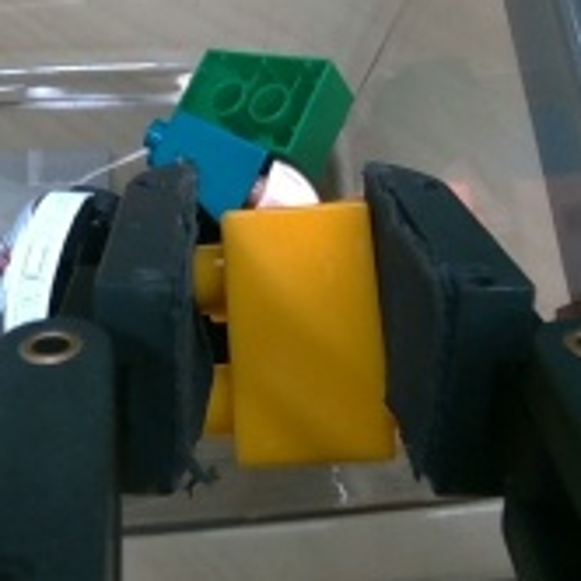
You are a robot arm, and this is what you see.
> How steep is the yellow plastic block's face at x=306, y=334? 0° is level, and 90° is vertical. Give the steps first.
Normal (right, down, forward): [0.07, -0.08, -0.99]
Up: [0.12, -0.22, -0.97]
Result: 9 degrees.
